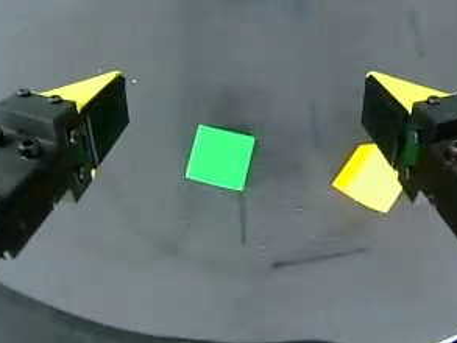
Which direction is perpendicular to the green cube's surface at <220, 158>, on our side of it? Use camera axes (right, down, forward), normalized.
(-0.08, 0.06, -1.00)
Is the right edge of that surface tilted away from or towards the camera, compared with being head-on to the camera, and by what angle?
6° towards the camera
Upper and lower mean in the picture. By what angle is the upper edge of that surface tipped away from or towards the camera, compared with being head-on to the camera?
1° towards the camera
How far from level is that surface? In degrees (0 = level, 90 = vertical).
1°
